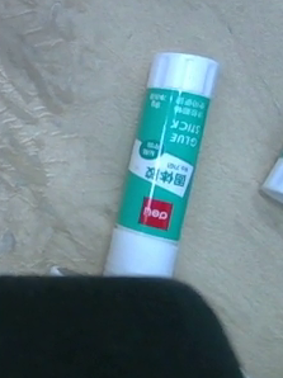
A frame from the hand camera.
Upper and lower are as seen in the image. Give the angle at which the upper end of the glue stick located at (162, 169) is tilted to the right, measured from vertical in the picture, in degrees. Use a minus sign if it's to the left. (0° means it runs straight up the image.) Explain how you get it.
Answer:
Ends: upper (188, 54); lower (135, 284)
Result: 13
